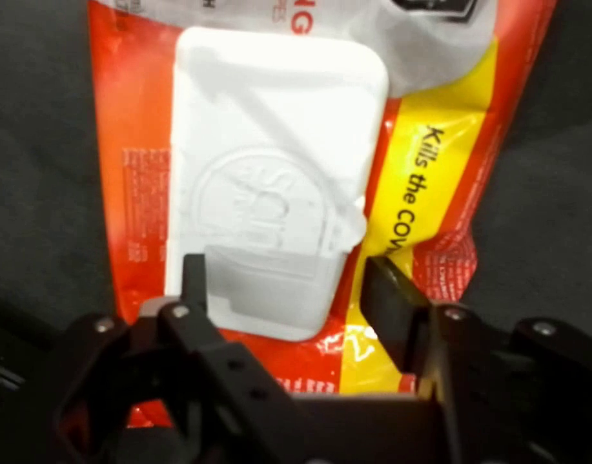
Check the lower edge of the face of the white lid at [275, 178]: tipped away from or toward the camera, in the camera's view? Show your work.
Normal (right, down, forward): [0.01, 0.40, -0.92]
Result: Away from the camera.
